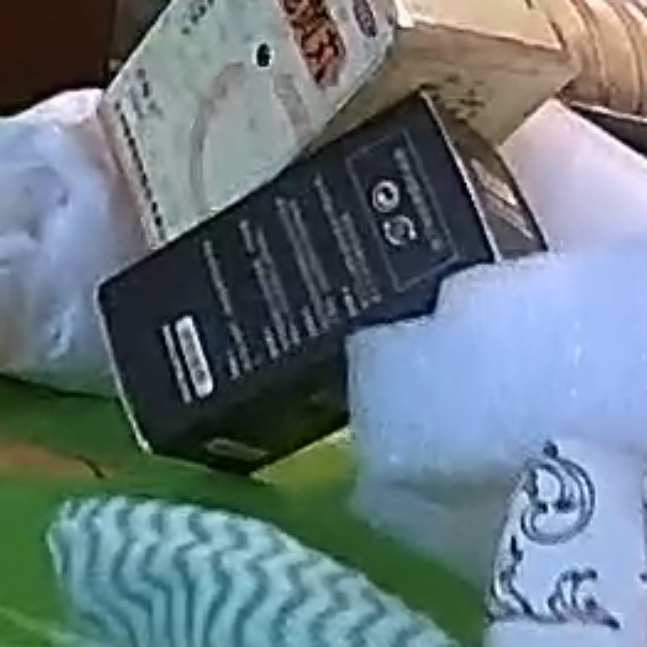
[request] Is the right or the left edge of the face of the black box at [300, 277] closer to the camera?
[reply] right
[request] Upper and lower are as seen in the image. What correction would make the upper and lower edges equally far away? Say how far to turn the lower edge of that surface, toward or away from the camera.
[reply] turn it away from the camera by 16°
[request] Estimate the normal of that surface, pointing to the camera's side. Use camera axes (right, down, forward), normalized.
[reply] [-0.50, -0.22, -0.84]
